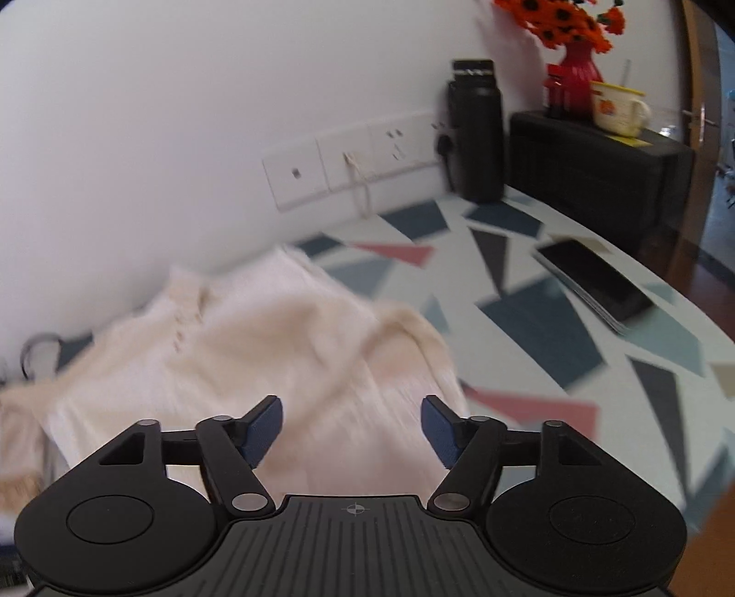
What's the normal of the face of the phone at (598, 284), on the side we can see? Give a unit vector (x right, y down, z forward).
[-0.18, -0.77, -0.61]
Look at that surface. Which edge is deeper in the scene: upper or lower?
upper
